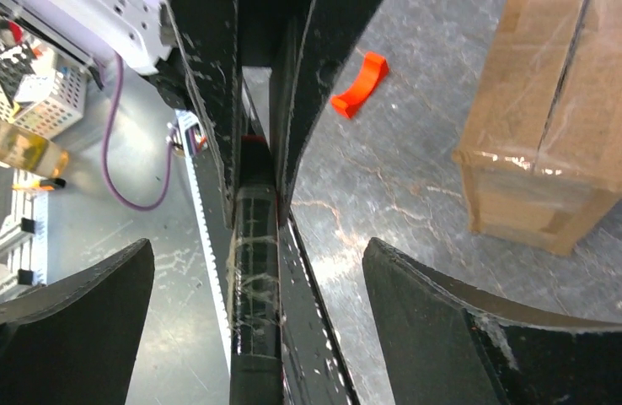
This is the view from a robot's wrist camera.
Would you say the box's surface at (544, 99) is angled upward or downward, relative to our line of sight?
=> Upward.
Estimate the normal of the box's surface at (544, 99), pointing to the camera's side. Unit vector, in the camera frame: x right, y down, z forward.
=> x=-0.34, y=-0.30, z=-0.89
